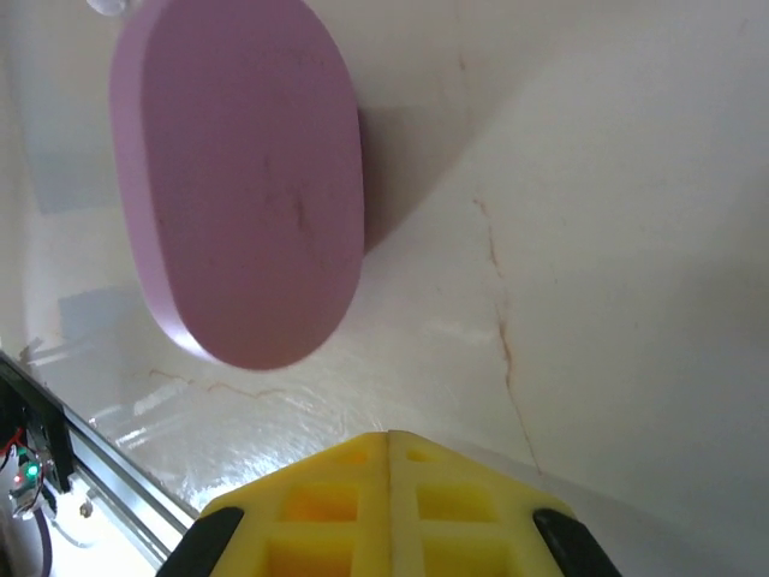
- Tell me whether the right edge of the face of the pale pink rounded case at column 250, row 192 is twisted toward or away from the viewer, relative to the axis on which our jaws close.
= Away from the viewer
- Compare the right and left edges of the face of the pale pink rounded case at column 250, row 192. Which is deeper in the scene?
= The right edge
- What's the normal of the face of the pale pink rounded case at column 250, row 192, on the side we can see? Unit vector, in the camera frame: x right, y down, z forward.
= [0.80, 0.19, -0.57]
